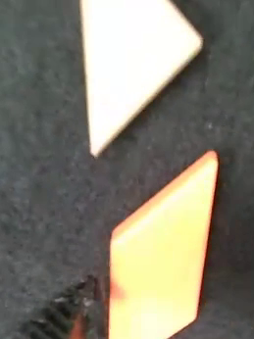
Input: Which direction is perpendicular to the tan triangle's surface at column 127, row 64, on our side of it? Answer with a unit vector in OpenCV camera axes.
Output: (-0.06, 0.36, -0.93)
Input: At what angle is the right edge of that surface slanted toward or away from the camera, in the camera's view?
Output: Toward by 4°
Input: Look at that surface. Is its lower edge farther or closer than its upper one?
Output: Farther
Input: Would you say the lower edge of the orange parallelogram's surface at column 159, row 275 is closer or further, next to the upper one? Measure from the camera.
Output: Further
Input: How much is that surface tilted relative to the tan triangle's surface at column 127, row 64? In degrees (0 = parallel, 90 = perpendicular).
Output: 2°
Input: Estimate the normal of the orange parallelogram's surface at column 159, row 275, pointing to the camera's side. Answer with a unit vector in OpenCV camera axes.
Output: (-0.03, 0.36, -0.93)
